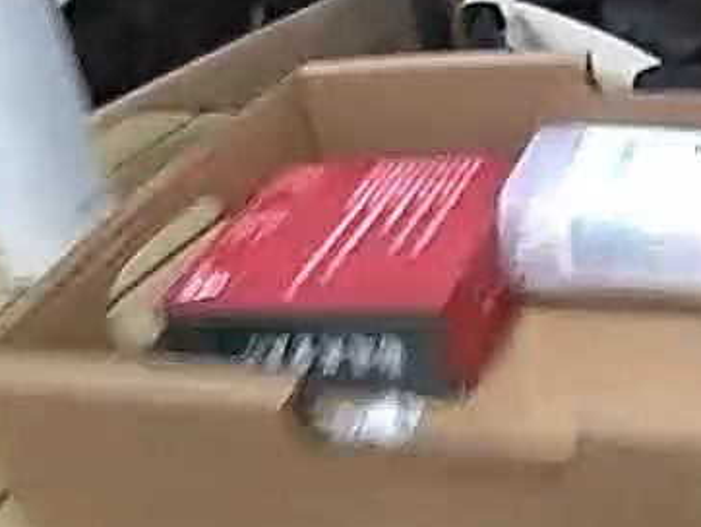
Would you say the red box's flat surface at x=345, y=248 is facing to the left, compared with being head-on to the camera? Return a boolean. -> True
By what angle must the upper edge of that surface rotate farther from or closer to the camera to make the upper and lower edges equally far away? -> Turn it 61° closer to the camera.
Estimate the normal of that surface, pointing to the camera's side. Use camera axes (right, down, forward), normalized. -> [-0.23, -0.85, -0.48]
